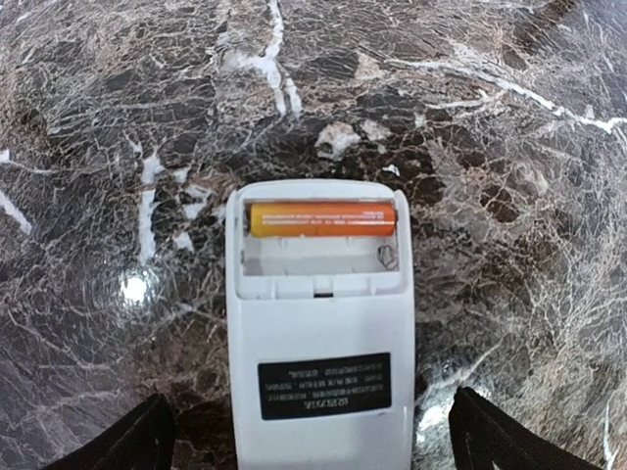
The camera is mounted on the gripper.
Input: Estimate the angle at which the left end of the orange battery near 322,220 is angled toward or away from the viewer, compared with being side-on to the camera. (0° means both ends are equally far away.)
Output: 7° toward the viewer
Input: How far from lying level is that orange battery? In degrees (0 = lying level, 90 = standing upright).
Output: 1°
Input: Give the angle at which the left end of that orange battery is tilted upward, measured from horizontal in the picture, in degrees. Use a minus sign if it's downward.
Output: 1
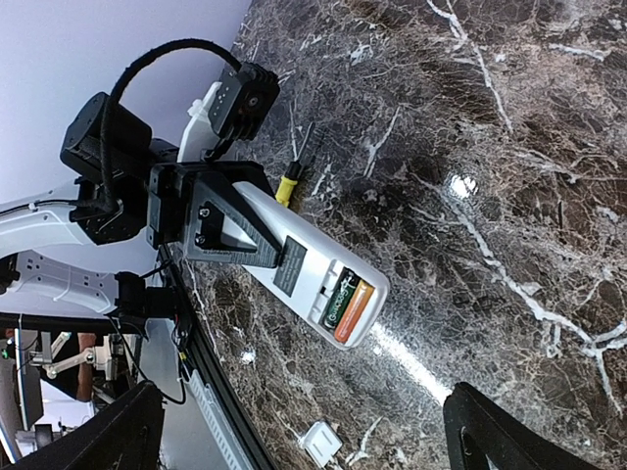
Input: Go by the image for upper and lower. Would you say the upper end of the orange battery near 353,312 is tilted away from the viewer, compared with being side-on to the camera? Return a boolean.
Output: False
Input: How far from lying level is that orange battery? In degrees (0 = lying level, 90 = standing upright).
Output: 7°
